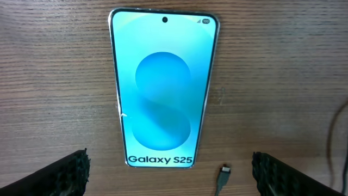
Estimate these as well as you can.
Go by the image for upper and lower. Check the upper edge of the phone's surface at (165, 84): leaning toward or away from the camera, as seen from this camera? toward the camera
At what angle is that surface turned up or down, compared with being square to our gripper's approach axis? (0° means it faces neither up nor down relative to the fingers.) 4 degrees down
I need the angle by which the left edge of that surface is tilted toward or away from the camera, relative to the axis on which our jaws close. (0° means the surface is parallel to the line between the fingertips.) 2 degrees toward the camera
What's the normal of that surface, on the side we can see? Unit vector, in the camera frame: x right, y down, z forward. x=0.03, y=0.50, z=-0.87
